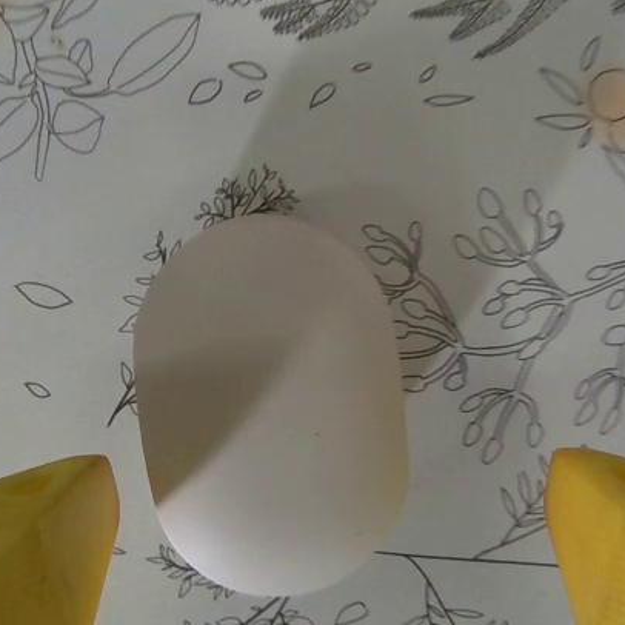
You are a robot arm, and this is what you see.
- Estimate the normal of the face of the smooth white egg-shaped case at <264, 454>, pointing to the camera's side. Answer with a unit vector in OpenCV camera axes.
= (0.03, 0.21, -0.98)
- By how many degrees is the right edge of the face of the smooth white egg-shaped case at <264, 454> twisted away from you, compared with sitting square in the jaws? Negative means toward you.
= 3
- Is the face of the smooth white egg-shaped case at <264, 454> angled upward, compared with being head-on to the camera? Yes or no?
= No
